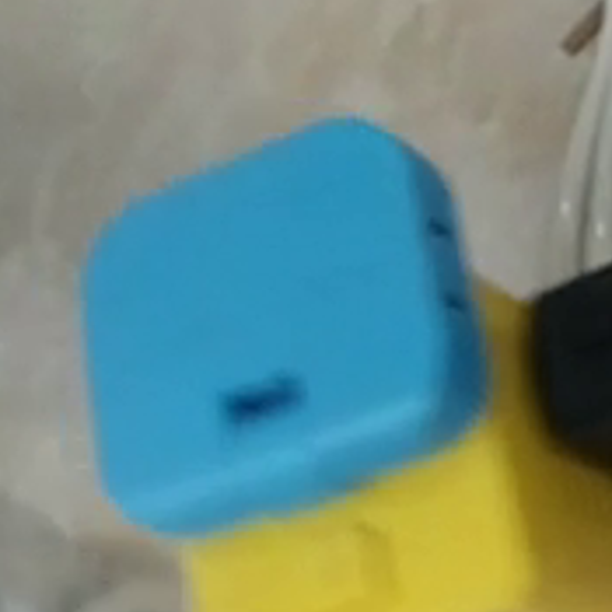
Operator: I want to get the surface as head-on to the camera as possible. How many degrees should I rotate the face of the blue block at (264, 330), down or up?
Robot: turn it down by 20°
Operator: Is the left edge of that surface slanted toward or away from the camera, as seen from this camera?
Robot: away
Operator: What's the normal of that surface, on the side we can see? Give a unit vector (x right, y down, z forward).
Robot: [-0.50, -0.31, -0.81]
